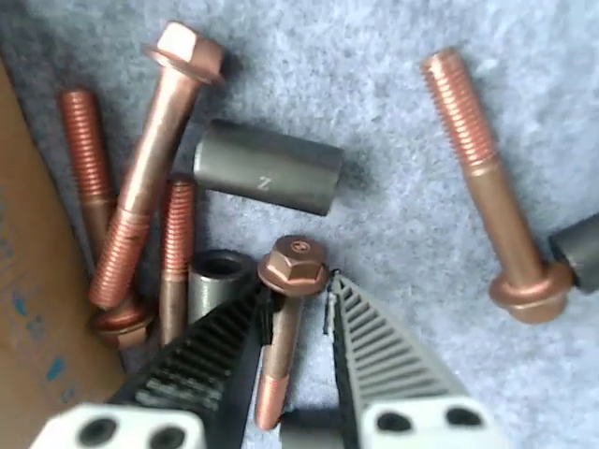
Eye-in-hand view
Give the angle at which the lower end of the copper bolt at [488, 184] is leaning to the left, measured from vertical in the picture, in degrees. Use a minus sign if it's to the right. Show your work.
Ends: lower [541, 322]; upper [438, 52]
Result: -21
